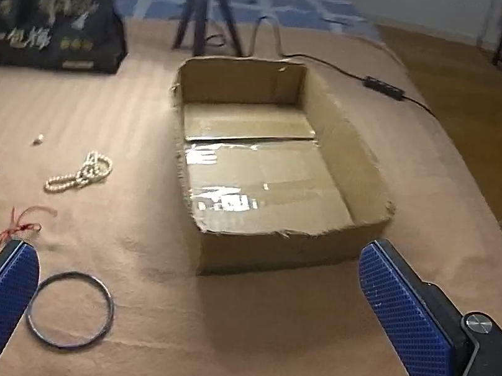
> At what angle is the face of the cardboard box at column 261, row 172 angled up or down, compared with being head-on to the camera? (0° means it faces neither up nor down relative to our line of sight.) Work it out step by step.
Normal (right, down, forward): x=0.13, y=-0.69, z=-0.71
Result: 46° up
